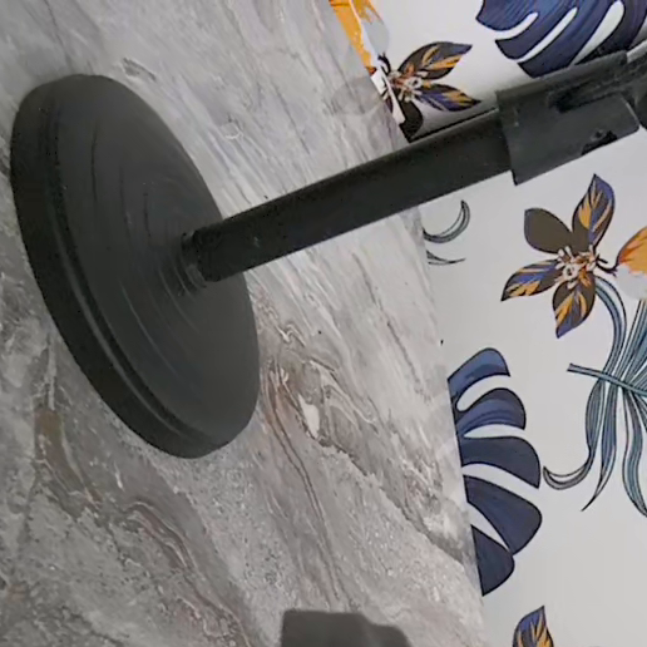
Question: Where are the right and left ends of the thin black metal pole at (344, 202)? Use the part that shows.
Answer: (506, 138) and (186, 264)

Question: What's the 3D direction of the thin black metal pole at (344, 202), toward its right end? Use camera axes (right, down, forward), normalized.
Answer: [0.92, -0.31, -0.24]

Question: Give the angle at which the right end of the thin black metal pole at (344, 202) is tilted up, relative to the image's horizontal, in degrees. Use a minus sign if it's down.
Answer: 21

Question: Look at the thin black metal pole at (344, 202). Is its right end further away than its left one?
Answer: no

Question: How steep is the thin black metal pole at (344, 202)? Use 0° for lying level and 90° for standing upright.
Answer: 84°

